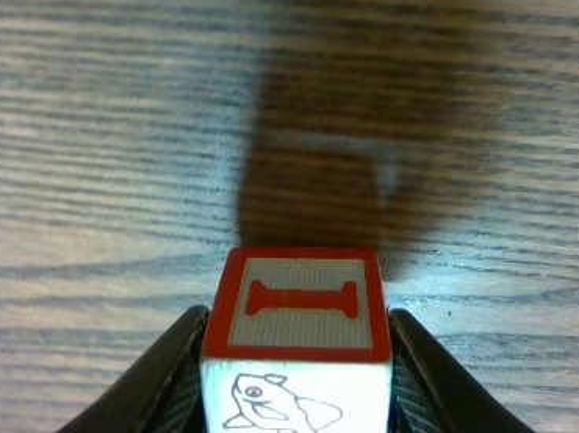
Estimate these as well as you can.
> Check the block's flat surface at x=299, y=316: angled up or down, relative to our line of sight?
up
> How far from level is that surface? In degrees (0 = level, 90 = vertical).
89 deg
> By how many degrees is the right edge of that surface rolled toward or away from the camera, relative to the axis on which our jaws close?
toward by 1 deg
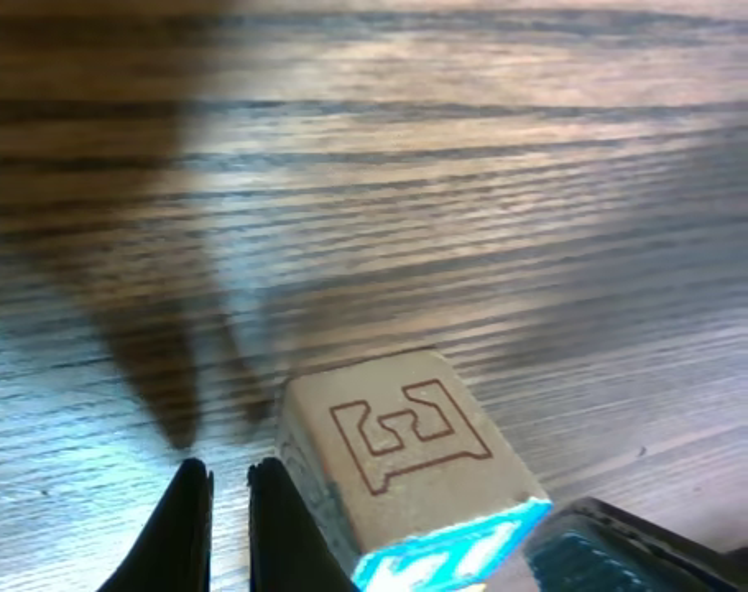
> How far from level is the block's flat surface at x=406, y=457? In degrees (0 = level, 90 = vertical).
88 deg
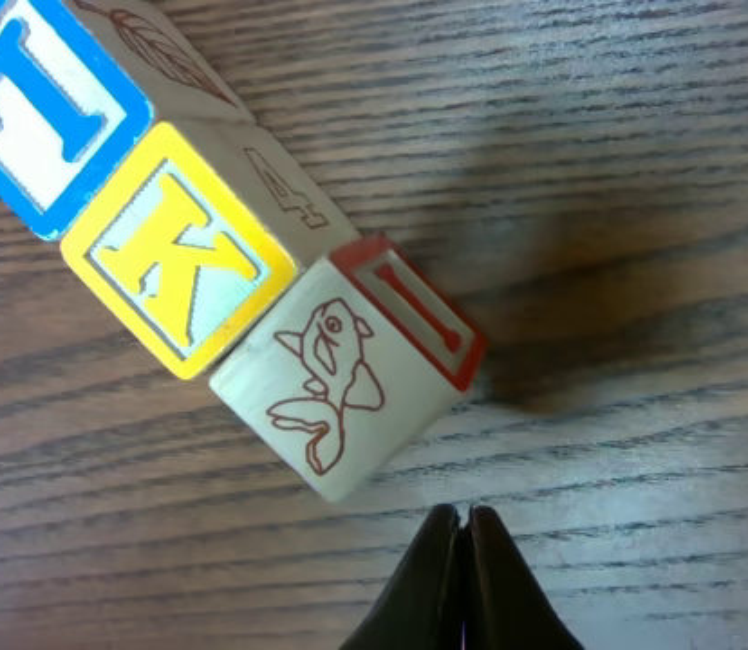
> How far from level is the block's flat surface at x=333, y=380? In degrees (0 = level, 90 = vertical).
2 deg
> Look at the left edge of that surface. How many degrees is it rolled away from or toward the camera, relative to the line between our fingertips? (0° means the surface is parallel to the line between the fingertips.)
away by 7 deg
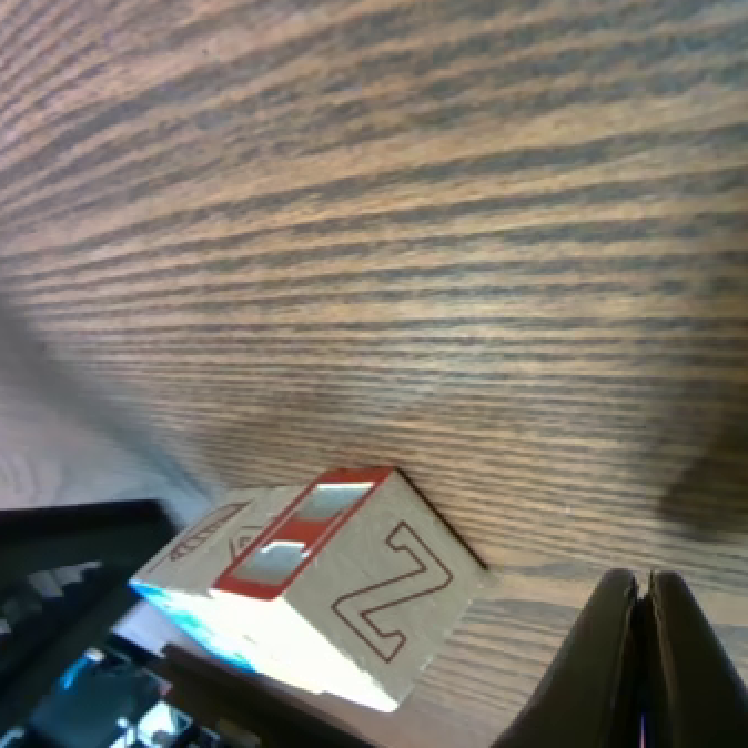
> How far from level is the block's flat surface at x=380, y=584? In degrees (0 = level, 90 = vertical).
88 deg
